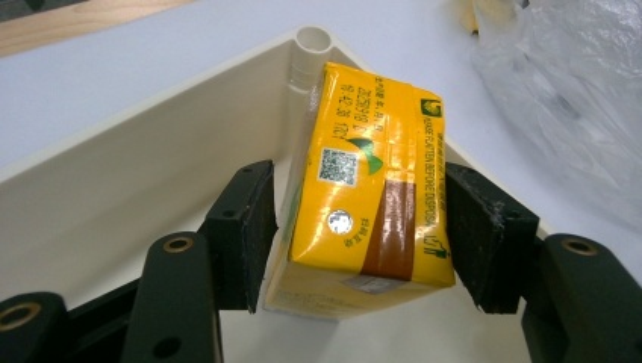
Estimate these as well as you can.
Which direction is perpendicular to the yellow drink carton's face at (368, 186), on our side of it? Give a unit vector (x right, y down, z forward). x=0.19, y=-0.34, z=-0.92
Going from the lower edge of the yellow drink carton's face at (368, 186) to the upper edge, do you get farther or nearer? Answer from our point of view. Farther.
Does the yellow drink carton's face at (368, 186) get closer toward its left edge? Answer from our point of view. Yes.
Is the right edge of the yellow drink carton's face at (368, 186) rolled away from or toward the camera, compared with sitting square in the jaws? Away.
